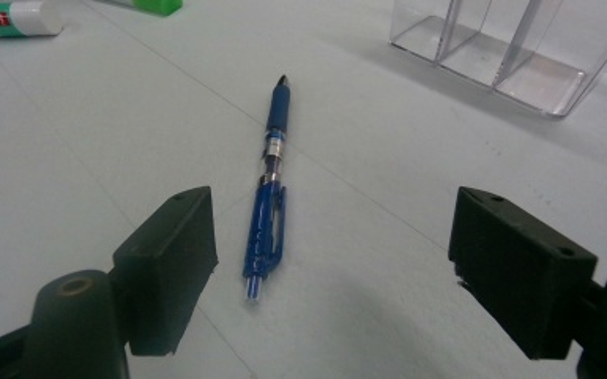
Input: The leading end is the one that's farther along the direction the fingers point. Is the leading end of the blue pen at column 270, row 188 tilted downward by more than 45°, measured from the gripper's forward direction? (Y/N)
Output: N
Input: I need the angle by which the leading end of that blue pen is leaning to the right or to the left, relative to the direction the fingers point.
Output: 2° to the right
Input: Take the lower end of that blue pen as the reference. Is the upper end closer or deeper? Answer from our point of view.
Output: deeper
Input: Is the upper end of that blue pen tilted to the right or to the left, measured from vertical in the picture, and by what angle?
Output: 6° to the right
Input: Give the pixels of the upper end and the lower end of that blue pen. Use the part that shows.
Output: column 282, row 76 and column 259, row 301
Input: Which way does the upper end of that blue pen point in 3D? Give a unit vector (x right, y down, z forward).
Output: (0.03, -0.81, 0.58)
